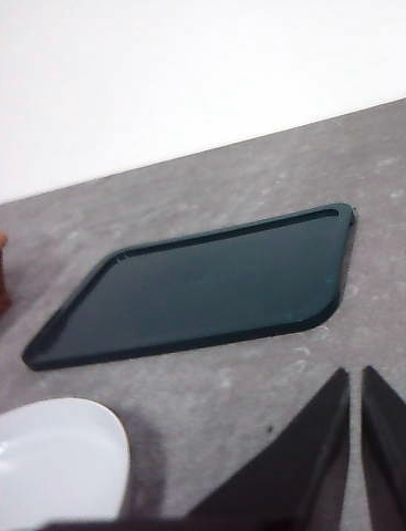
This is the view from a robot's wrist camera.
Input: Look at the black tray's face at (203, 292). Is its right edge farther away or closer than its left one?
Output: closer
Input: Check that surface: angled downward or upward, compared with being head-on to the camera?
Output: up
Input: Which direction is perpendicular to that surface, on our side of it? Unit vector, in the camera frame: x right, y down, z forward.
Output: x=-0.42, y=-0.81, z=-0.42
